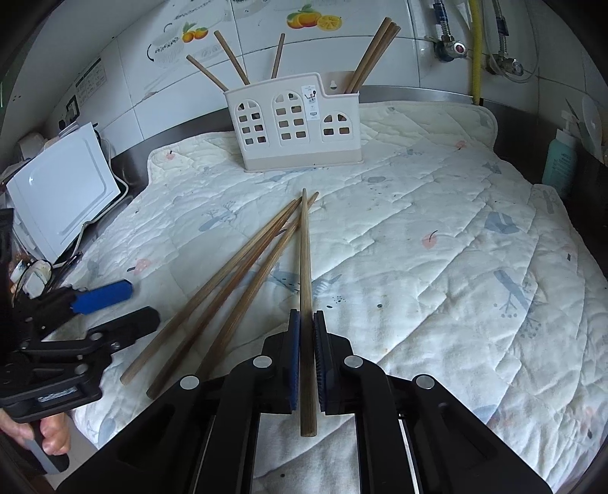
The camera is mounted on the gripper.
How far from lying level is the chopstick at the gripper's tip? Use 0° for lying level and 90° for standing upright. 4°
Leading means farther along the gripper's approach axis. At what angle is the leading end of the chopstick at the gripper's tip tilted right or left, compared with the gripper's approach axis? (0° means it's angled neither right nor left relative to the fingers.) 0°
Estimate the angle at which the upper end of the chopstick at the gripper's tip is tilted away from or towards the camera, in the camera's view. Away by 53°
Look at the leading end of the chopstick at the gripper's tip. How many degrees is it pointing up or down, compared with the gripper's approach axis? Up by 24°
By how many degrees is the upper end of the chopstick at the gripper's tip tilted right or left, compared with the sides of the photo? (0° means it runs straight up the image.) Left by 1°
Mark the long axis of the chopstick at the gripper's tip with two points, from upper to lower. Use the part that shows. (303, 188) and (308, 437)
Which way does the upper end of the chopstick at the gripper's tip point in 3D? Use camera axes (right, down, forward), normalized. [-0.01, -0.59, 0.81]
